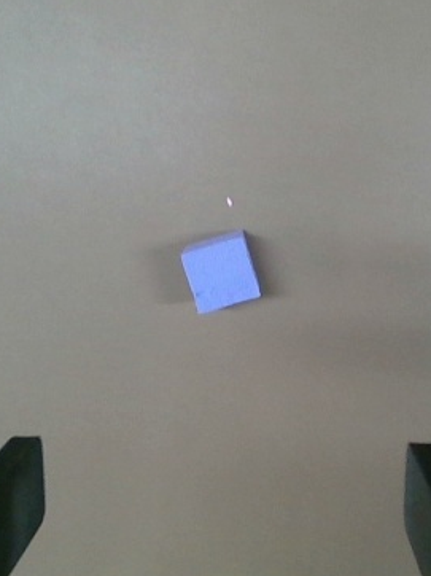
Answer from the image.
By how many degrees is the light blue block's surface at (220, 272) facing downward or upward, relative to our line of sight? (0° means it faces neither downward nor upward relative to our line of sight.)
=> down by 6°
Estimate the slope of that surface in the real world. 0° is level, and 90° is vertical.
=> 3°
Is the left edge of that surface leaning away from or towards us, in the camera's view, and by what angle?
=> away by 3°
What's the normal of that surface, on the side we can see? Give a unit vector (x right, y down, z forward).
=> [-0.06, 0.13, -0.99]
